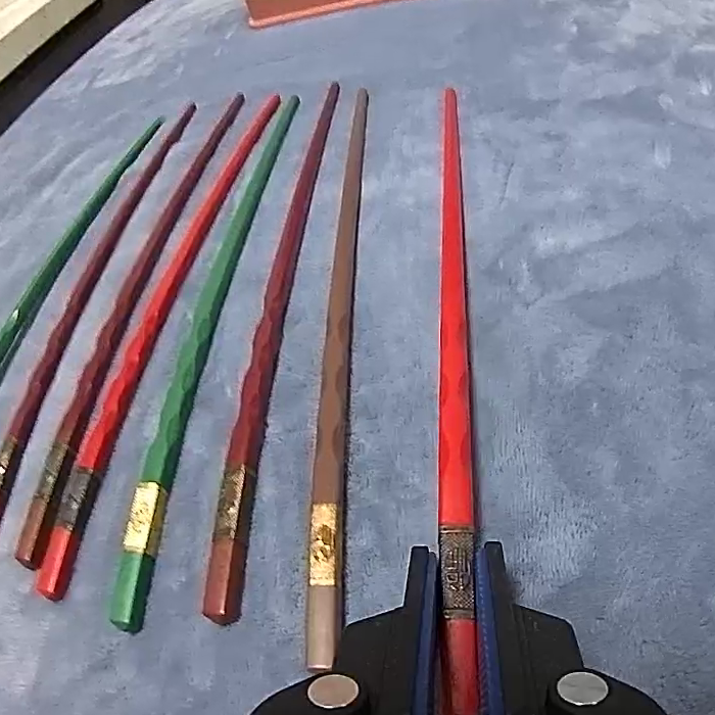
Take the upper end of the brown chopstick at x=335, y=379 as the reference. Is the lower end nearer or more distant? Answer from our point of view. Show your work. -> Ends: lower x=325, y=671; upper x=363, y=90
Axis, upper to lower (right, down, forward): x=-0.03, y=0.77, z=-0.64
Result: nearer
